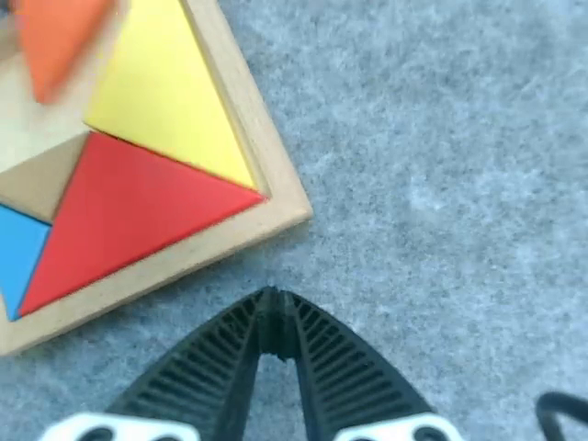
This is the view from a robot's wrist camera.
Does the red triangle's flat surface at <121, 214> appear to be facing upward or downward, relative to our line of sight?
Up.
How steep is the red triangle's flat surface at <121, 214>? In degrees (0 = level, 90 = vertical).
1°.
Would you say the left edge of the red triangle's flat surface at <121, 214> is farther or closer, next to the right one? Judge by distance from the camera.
Farther.
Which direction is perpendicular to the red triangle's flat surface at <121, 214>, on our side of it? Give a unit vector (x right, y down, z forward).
(-0.17, -0.12, -0.98)
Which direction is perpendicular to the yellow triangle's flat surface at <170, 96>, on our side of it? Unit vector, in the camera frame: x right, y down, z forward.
(-0.17, -0.13, -0.98)
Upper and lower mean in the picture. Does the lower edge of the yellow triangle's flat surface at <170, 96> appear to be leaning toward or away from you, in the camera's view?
Toward.
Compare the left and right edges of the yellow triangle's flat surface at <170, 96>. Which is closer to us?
Right.
